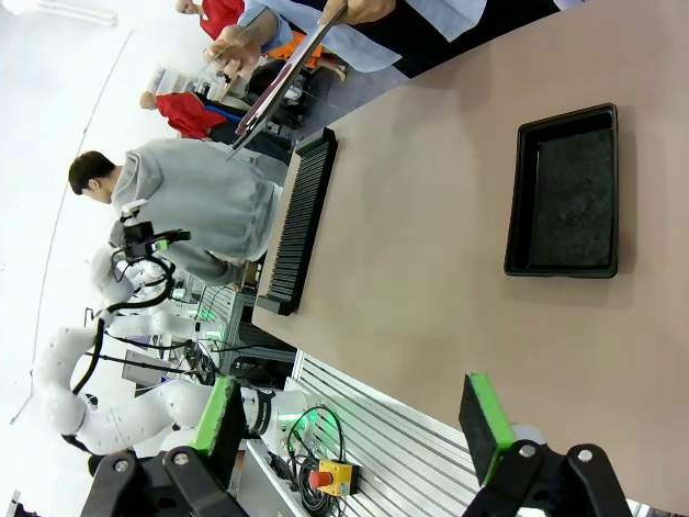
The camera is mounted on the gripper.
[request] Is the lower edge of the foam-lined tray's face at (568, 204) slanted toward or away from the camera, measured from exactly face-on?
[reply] Toward.
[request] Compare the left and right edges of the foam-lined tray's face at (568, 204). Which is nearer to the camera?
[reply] Right.
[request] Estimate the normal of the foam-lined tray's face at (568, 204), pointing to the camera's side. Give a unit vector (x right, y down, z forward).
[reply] [-0.84, -0.25, -0.48]
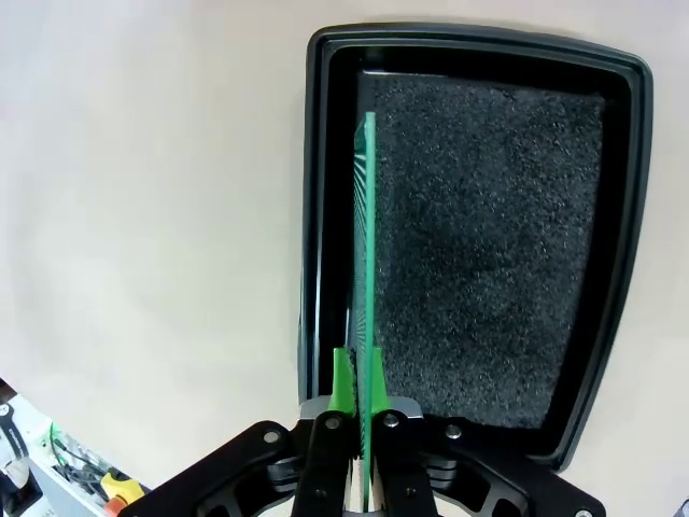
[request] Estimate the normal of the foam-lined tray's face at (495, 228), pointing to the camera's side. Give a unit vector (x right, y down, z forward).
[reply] [-0.33, 0.23, -0.92]
